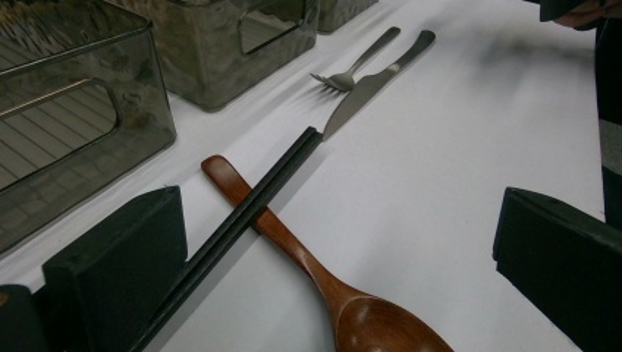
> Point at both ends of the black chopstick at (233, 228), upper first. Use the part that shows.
(316, 130) and (130, 349)
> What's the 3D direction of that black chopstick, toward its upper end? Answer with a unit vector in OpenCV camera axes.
(0.49, -0.65, 0.57)
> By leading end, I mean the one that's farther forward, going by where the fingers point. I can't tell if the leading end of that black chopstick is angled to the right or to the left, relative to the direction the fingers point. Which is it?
Right.
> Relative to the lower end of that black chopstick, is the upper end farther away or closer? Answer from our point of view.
Farther away.
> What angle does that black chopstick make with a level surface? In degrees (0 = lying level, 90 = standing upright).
2°.
